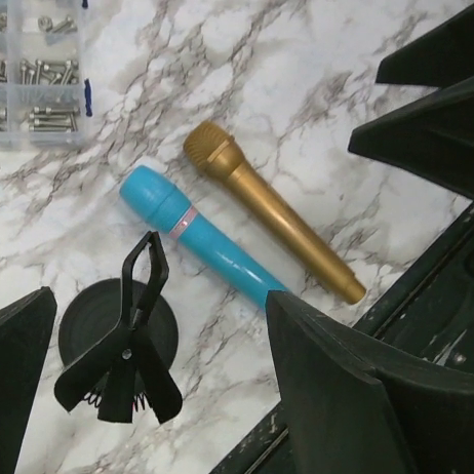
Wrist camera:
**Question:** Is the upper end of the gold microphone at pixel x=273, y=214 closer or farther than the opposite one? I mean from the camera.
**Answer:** closer

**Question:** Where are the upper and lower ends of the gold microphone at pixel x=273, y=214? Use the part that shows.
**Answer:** x=192, y=131 and x=359, y=300

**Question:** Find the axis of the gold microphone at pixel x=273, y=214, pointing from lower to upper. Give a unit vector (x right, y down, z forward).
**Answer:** [-0.70, -0.69, -0.17]

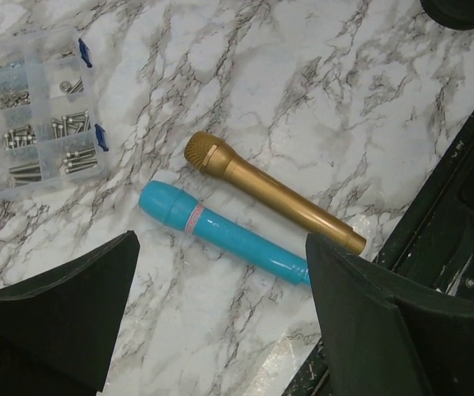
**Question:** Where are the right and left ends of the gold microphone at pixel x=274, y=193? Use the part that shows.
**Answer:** x=363, y=248 and x=188, y=141

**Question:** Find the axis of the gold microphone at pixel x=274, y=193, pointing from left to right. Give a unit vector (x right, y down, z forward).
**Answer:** [0.85, 0.52, -0.03]

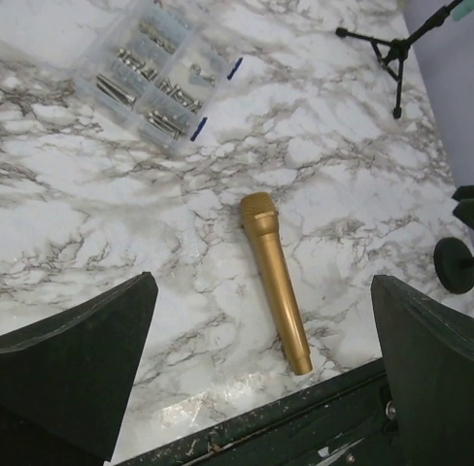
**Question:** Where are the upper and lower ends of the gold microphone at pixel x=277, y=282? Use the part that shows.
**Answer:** x=254, y=193 and x=301, y=374

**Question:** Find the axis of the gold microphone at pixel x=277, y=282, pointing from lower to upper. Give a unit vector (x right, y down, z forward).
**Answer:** [-0.25, -0.97, 0.05]

